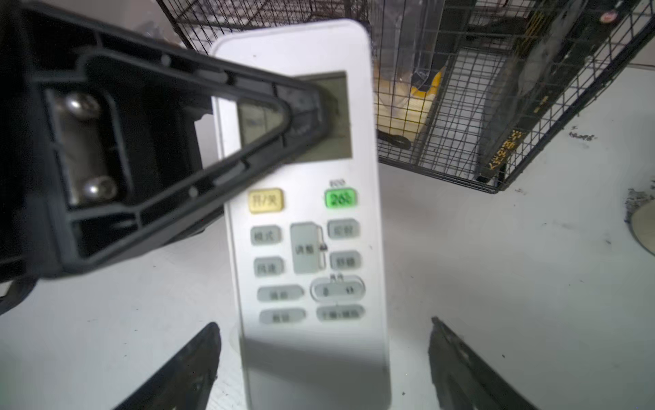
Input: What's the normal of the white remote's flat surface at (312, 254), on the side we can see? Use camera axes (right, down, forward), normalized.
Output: x=-0.03, y=0.07, z=-1.00
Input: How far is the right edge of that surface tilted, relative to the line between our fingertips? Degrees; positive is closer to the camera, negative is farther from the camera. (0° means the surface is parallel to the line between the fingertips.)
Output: 3
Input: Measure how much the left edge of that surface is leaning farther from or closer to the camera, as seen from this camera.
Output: 6 degrees farther from the camera
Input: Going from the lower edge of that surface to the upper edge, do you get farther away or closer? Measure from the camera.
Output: closer
